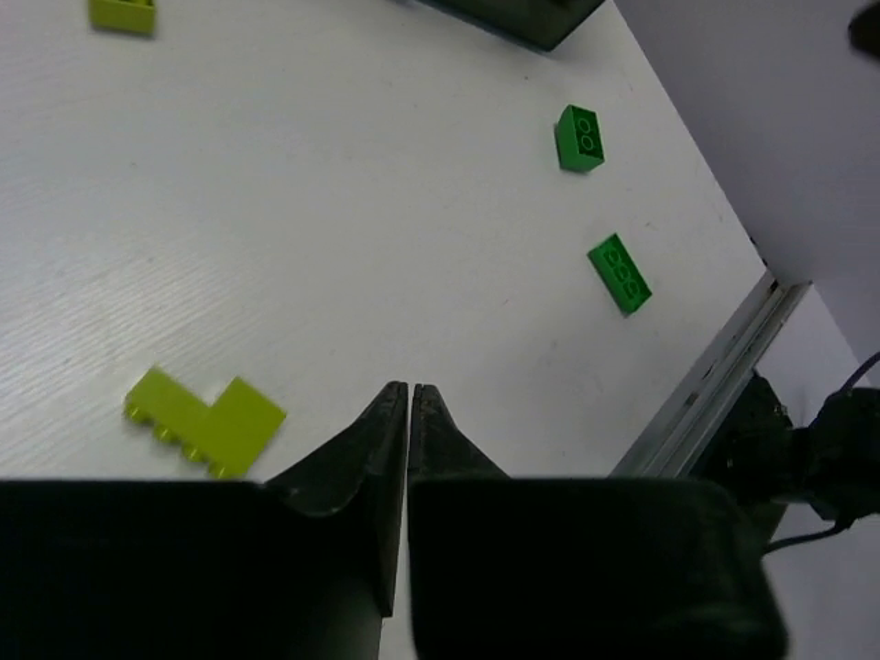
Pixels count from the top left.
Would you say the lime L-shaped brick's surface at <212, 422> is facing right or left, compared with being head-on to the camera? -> right
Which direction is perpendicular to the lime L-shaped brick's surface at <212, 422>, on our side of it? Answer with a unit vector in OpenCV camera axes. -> [0.51, -0.21, -0.84]
